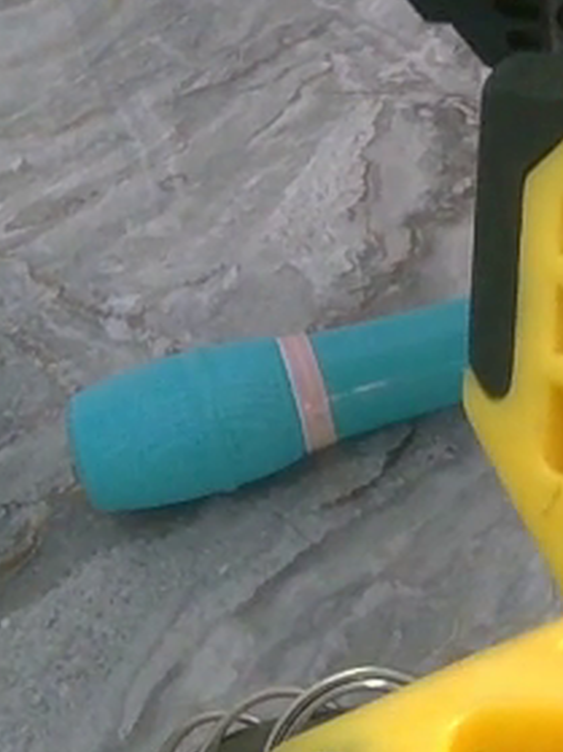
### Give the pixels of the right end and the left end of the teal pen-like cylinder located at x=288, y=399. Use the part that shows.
x=478, y=338 and x=75, y=468

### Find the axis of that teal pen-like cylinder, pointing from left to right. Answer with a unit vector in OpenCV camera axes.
x=0.95, y=-0.30, z=0.12

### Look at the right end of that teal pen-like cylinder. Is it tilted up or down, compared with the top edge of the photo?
Up

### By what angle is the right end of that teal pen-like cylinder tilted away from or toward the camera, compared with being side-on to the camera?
7° away

